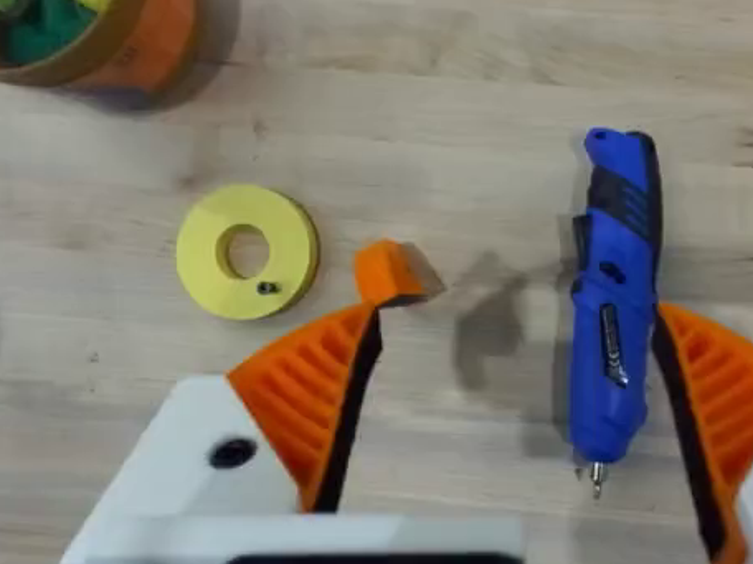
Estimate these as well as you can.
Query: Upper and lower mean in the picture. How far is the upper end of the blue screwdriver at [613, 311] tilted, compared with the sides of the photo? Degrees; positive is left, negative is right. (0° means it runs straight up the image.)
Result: -6
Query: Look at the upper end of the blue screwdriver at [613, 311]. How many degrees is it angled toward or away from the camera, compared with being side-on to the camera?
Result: Away from the camera by 1 degree.
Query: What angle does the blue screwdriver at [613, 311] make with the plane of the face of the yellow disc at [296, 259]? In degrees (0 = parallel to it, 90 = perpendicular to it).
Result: 2 degrees.
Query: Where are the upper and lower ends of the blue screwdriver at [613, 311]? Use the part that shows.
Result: [630, 130] and [595, 497]
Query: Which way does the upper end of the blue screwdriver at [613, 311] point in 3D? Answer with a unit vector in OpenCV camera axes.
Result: x=0.11, y=-0.99, z=0.02
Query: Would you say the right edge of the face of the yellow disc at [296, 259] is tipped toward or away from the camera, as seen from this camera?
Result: Toward the camera.
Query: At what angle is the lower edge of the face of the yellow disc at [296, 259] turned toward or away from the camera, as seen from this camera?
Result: Toward the camera by 2 degrees.
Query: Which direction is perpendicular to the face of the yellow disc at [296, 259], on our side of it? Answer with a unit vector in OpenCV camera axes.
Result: x=-0.25, y=0.00, z=-0.97
